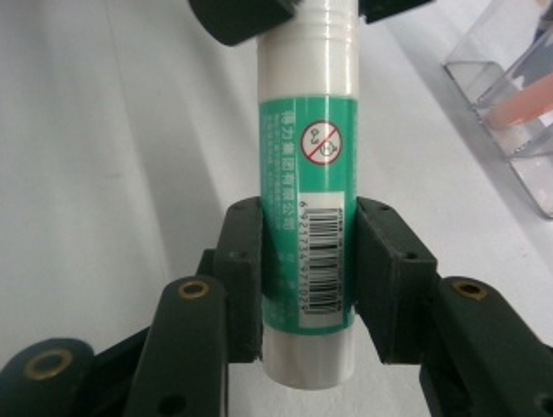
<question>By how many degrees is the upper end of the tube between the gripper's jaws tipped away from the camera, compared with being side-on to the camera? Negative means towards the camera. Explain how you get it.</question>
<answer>Ends: upper [307, 0]; lower [308, 388]
Axis, lower to upper (right, down, forward): (-0.01, -0.99, -0.10)
Result: -5</answer>
